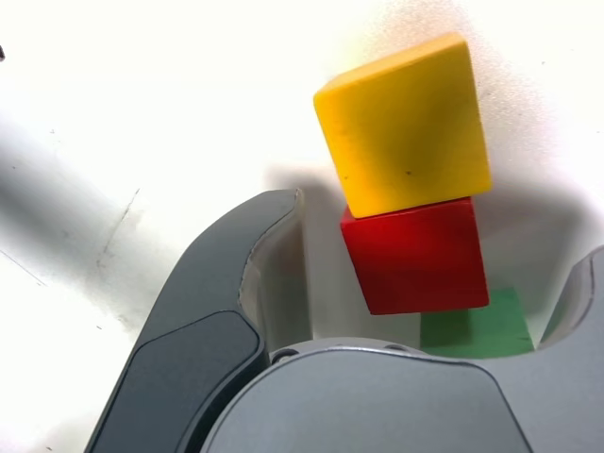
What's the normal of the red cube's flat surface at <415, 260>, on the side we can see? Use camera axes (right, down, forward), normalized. (-0.28, 0.48, -0.83)
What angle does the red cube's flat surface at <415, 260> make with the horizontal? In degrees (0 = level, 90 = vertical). 1 degree
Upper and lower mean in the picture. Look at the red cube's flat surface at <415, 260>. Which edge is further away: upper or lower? the lower edge
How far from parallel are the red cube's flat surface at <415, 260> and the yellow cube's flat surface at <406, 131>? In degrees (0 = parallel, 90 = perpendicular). 1 degree
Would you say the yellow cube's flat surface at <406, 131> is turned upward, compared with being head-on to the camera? no
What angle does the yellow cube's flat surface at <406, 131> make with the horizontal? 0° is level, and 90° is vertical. 1 degree
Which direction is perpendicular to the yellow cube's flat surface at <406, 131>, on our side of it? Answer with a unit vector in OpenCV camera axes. (-0.29, 0.50, -0.82)
